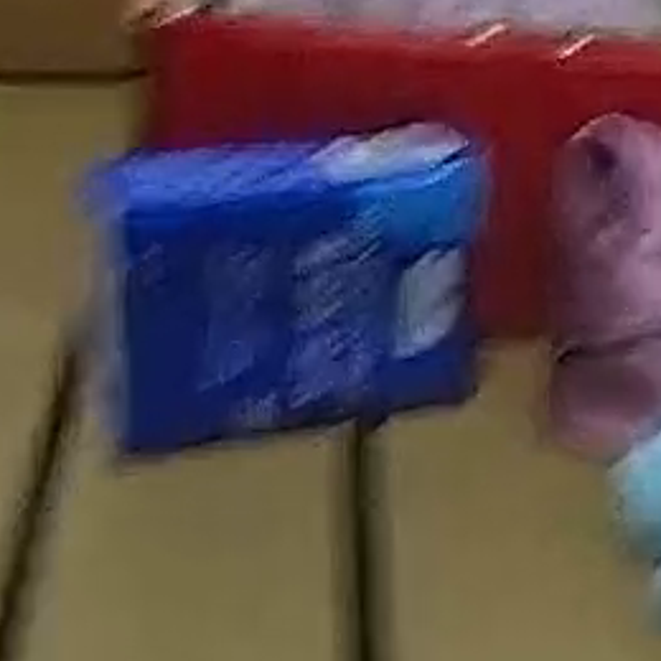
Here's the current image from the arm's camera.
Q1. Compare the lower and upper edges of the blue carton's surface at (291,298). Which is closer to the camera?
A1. The upper edge.

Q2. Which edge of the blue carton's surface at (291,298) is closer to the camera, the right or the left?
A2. The left edge.

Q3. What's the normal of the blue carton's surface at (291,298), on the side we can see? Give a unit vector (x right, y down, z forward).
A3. [0.35, 0.44, -0.83]

